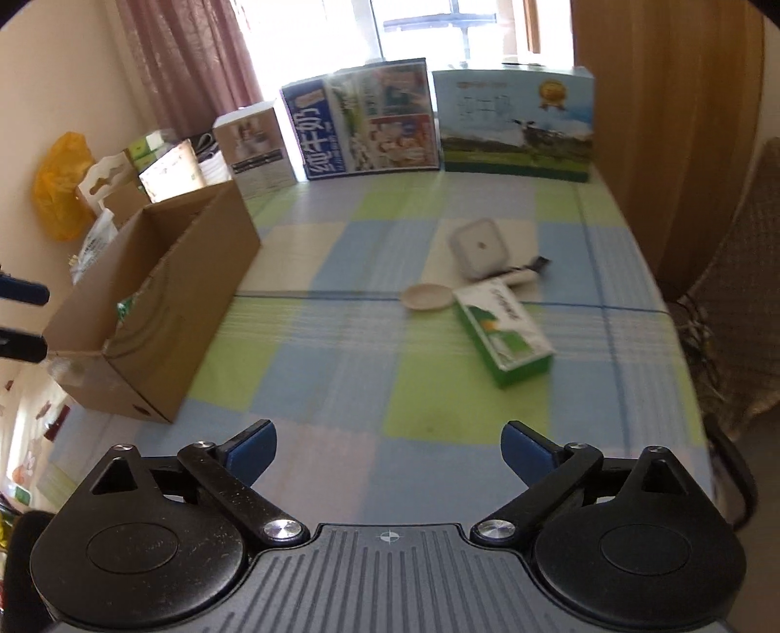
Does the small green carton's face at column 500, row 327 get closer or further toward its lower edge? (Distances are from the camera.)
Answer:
closer
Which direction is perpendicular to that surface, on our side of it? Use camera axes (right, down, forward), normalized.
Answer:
x=-0.21, y=-0.67, z=-0.71
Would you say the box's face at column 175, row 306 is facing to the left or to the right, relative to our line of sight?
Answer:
right
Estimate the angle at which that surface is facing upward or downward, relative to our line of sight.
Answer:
up by 4°
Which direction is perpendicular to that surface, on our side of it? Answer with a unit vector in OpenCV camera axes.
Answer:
x=0.99, y=-0.02, z=-0.17
